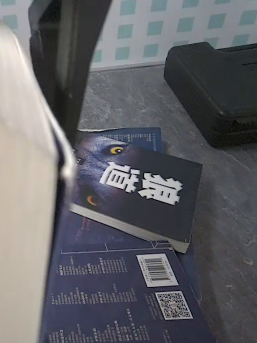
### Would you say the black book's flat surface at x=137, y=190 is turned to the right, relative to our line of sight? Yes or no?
Yes

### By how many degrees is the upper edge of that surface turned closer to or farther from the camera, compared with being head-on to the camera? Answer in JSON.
{"direction": "farther", "degrees": 47}

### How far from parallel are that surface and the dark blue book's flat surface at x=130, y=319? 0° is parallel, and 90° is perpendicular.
3 degrees

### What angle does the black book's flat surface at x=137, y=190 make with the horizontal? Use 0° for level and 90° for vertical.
7 degrees

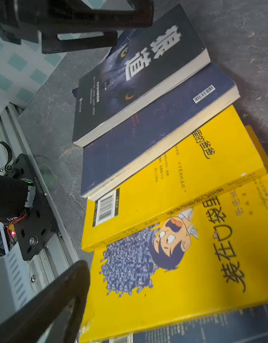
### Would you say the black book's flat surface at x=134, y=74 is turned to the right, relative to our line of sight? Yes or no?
No

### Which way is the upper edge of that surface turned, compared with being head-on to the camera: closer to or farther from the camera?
Farther

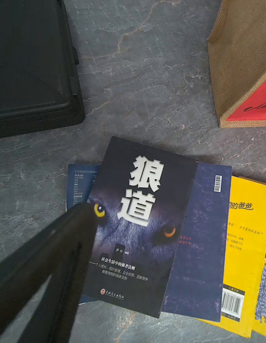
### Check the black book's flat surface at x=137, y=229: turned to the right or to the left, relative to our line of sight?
Left

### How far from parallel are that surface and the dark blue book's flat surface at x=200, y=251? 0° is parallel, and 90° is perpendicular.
1 degree

